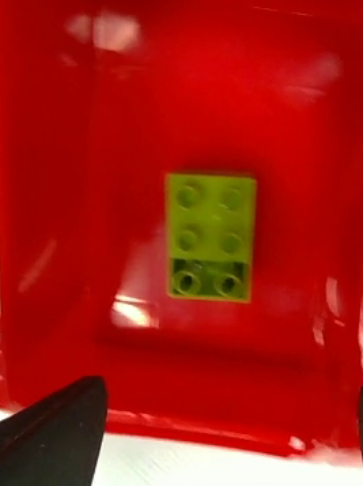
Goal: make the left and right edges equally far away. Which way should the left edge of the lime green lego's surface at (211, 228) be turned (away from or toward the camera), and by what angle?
turn it toward the camera by 5°
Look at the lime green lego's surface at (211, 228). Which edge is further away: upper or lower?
the lower edge
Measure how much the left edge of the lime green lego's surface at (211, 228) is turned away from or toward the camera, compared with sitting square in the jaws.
away from the camera by 1°
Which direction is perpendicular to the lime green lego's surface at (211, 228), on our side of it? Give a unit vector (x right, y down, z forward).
[-0.14, 0.19, -0.97]
